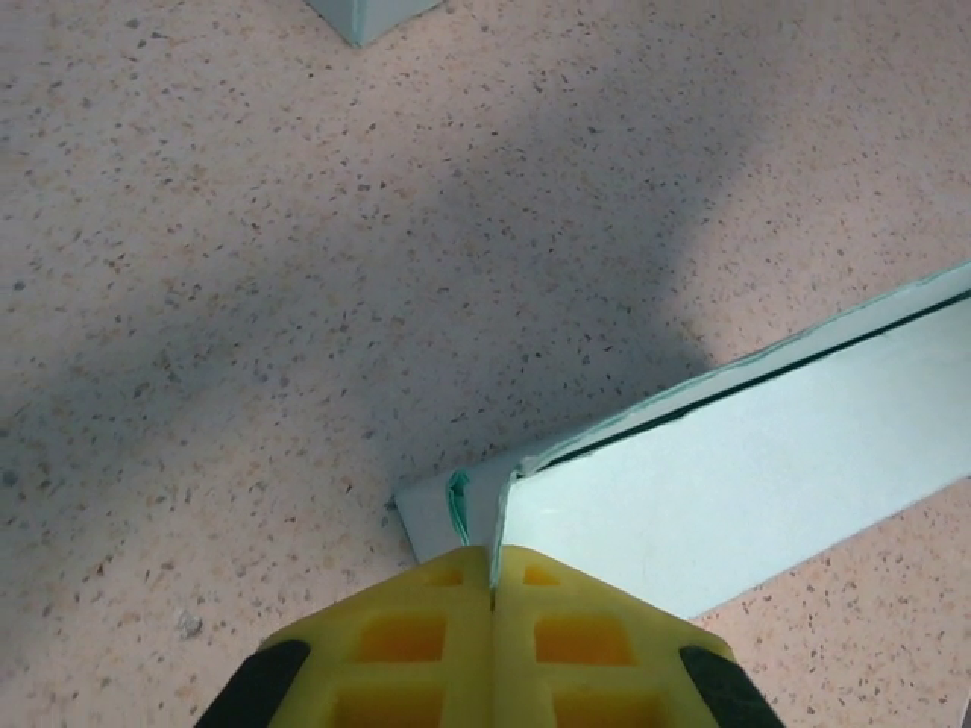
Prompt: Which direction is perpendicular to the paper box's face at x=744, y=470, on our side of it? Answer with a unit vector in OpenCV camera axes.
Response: x=0.29, y=0.01, z=-0.96

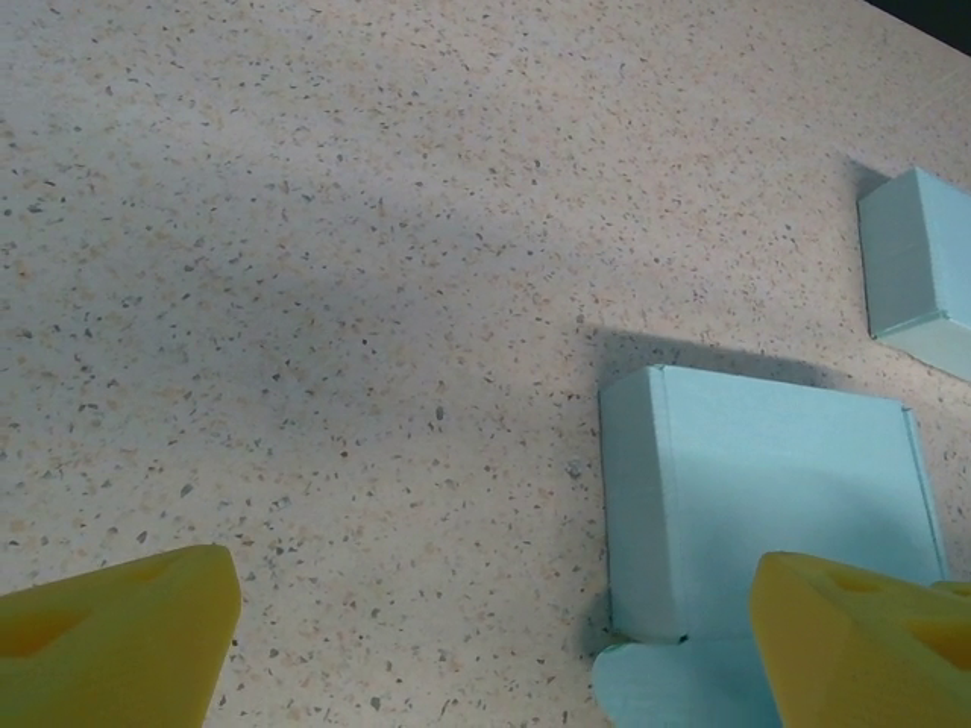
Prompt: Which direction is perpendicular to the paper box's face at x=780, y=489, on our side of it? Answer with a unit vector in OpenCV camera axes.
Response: x=0.35, y=-0.30, z=-0.89

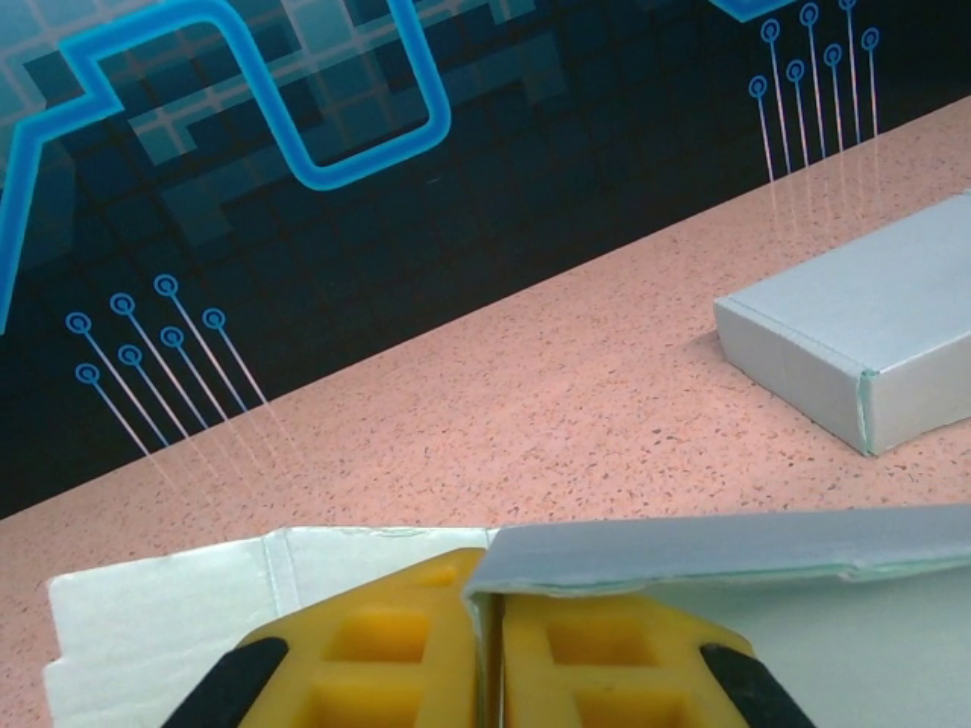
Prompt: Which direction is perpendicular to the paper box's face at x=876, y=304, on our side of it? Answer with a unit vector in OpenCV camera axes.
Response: x=-0.36, y=-0.82, z=-0.45

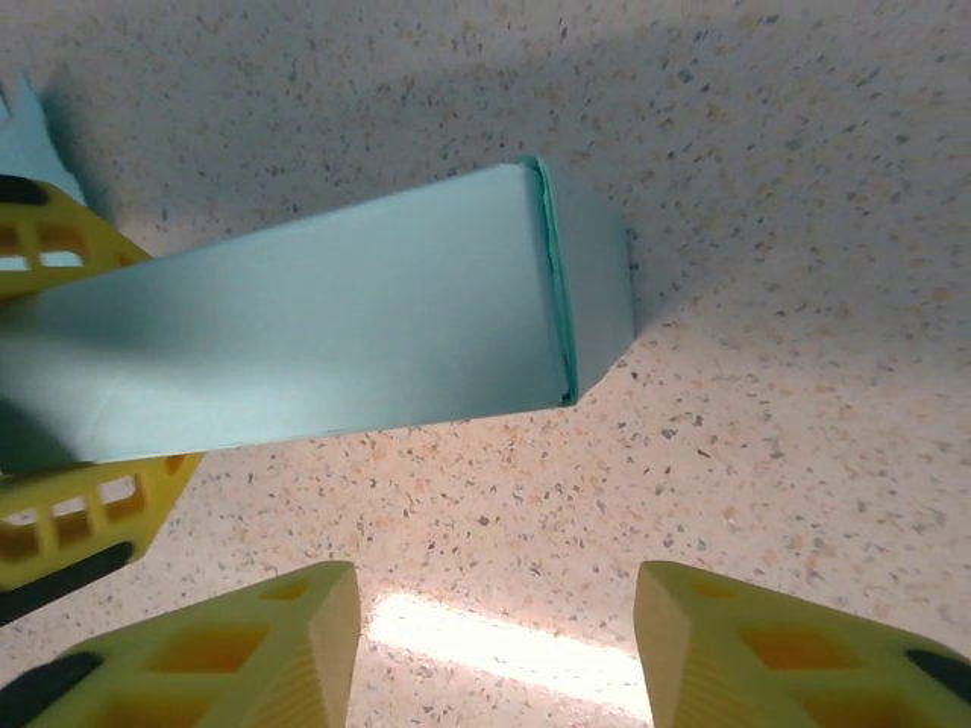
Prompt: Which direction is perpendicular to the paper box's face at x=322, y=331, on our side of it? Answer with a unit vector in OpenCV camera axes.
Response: x=-0.33, y=0.16, z=-0.93

